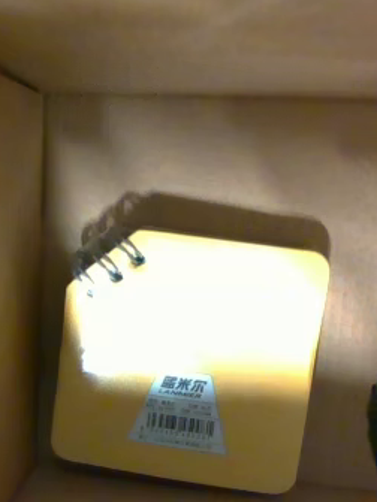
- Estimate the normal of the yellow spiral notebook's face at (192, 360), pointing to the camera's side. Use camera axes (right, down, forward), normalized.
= (-0.03, 0.14, -0.99)
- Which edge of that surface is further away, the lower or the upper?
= lower
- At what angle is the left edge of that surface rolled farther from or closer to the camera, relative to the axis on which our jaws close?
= farther by 5°
